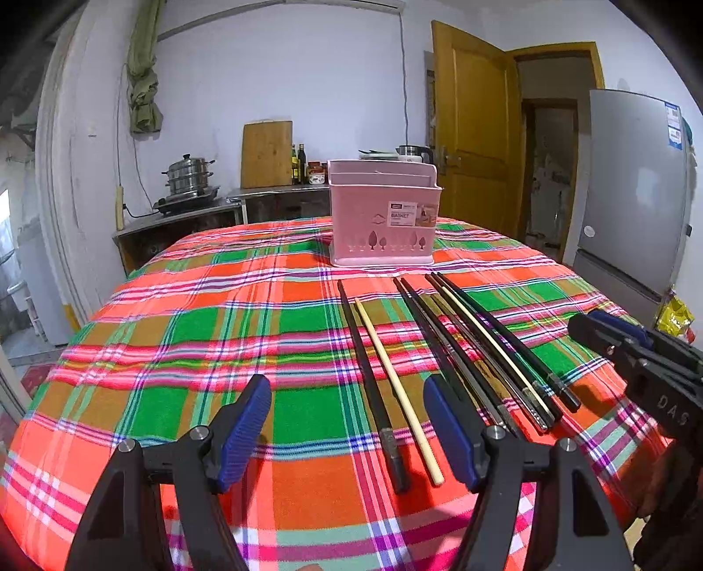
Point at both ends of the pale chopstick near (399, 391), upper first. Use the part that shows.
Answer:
(356, 298) and (441, 484)
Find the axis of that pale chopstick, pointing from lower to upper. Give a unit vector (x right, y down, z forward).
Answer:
x=-0.21, y=-0.43, z=0.88
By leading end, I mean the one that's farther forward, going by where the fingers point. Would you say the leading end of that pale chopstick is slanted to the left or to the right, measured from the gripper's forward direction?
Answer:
Left.
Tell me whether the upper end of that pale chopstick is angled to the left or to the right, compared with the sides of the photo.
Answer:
Left.
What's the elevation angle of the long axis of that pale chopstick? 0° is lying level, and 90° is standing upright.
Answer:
0°.
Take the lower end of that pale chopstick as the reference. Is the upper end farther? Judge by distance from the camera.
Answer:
Yes.
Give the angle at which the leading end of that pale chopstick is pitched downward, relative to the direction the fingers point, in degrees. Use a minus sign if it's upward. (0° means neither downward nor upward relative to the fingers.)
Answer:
-15
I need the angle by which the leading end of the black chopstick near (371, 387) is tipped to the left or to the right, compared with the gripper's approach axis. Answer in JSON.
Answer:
{"direction": "left", "degrees": 9}
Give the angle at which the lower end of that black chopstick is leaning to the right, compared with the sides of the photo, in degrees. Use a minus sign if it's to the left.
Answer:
17
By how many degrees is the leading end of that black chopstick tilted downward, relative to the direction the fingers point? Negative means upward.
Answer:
-14
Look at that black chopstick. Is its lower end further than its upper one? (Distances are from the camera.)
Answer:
No.
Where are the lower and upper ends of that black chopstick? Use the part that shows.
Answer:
(404, 492) and (338, 280)
